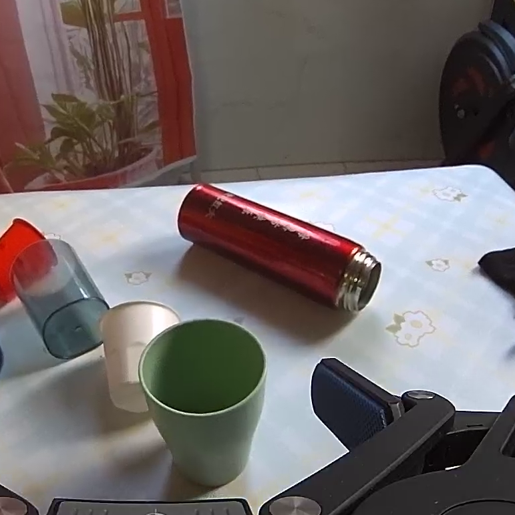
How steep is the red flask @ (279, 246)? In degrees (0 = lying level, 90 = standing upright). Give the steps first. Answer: Ends: right (375, 289); left (182, 204)
Axis, left to right (right, down, forward): [0.81, 0.37, -0.46]
Up: [0.00, -0.78, -0.63]
Result: 0 degrees
